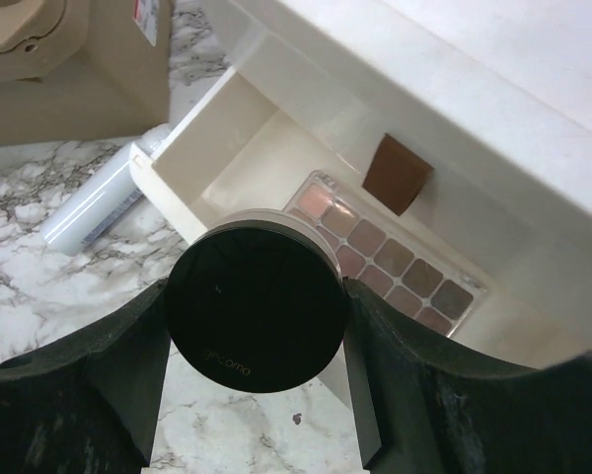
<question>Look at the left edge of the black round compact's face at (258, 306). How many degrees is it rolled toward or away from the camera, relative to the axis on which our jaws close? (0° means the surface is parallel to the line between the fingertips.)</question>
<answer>Away by 5°.</answer>
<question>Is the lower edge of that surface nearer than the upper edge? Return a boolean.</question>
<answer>False</answer>
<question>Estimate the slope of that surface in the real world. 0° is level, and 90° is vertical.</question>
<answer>24°.</answer>
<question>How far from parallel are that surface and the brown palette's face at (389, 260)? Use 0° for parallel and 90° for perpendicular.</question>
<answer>24°.</answer>
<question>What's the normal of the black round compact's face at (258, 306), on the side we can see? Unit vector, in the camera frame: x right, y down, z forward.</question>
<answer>(-0.06, 0.22, -0.97)</answer>
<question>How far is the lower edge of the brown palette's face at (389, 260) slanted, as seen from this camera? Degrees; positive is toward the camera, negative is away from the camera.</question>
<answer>7</answer>
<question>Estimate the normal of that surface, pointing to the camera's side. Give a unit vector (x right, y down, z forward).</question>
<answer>(-0.18, -0.17, -0.97)</answer>
